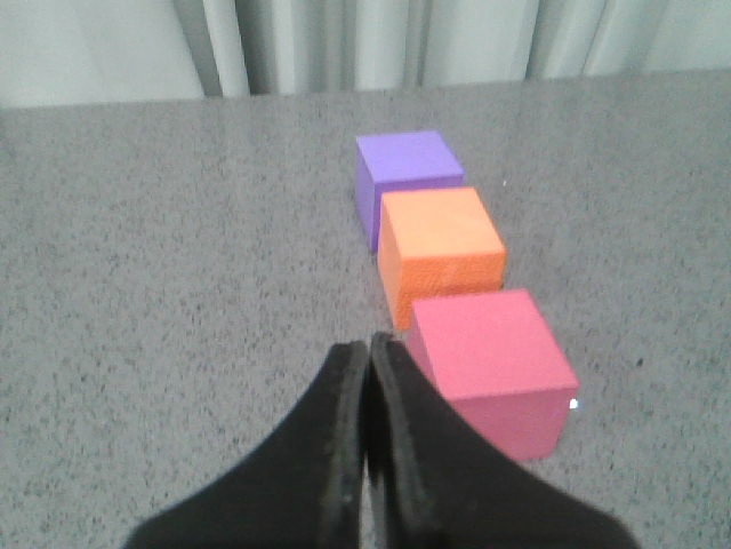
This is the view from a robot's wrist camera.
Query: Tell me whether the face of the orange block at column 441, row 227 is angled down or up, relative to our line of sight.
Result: up
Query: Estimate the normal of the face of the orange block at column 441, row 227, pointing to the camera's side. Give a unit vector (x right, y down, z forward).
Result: [0.01, -0.74, -0.67]
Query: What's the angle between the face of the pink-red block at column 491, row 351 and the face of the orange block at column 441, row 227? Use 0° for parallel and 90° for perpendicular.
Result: 0 deg
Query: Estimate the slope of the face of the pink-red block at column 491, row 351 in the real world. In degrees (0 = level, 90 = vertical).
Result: 1 deg
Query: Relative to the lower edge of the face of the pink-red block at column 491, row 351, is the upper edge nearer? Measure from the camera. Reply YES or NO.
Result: NO
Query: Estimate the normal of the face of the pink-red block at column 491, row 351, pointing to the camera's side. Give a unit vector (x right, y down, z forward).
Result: [0.00, -0.74, -0.67]
